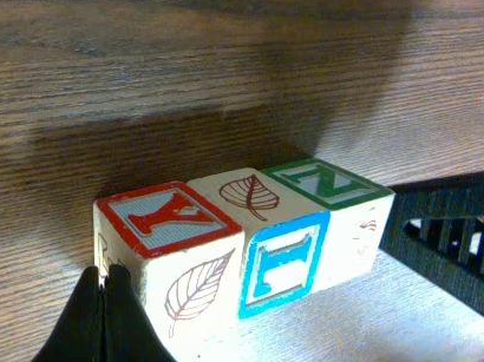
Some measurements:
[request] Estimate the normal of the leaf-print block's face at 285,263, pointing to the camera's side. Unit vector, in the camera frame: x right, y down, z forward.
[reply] (0.65, 0.37, -0.66)
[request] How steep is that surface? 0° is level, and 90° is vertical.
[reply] 1 degree
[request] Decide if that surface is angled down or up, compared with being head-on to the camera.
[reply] down
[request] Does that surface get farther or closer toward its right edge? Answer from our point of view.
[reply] farther
